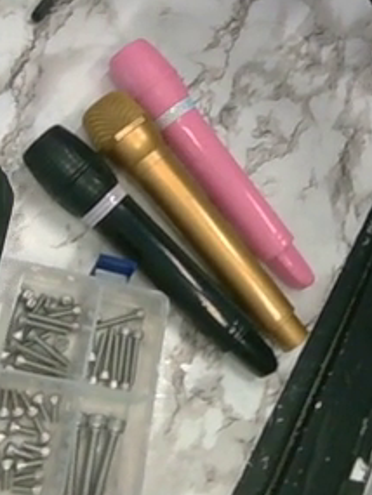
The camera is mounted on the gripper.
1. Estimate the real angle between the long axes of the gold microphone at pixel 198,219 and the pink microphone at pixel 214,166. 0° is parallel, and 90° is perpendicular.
4 degrees
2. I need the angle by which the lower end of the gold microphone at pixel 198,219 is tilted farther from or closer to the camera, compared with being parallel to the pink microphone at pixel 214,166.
2 degrees farther
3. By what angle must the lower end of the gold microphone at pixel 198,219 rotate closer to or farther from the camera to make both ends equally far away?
turn it 7 degrees closer to the camera
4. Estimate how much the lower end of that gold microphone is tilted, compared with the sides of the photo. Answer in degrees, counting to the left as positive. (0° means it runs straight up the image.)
-40
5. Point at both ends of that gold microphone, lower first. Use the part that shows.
301,343 and 99,100
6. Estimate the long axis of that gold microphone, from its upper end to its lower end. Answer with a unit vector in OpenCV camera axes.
(0.64, 0.75, 0.14)
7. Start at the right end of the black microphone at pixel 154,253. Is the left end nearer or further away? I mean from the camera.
nearer
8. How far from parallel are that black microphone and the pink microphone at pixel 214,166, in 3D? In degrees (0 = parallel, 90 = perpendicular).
10 degrees
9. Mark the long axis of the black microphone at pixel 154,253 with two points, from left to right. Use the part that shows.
38,139 and 275,369
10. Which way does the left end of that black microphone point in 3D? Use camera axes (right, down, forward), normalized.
(-0.70, -0.68, -0.21)
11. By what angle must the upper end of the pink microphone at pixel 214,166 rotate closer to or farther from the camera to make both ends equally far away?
turn it 3 degrees farther from the camera
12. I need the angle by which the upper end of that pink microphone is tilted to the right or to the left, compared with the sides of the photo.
36 degrees left
